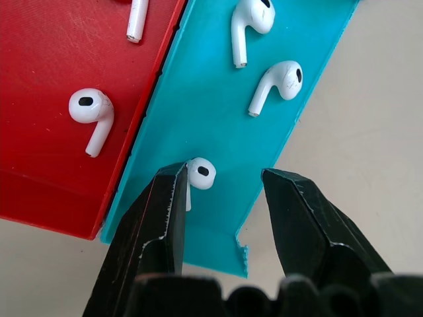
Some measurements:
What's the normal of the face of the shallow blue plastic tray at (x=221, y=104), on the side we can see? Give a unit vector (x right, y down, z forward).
x=0.16, y=0.28, z=-0.95
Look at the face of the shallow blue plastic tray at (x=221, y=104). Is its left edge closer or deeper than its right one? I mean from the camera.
Closer
